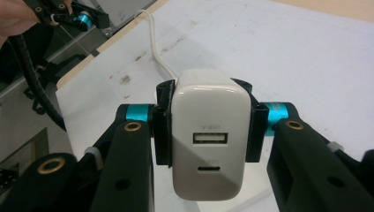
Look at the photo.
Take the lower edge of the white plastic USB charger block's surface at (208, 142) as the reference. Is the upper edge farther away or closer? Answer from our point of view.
Closer
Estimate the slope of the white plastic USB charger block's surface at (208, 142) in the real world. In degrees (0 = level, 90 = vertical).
53°
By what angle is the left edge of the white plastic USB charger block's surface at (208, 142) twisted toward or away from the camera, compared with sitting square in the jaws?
Away from the camera by 1°
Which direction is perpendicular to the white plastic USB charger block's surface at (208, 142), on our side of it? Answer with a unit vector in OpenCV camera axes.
x=-0.01, y=0.28, z=-0.96
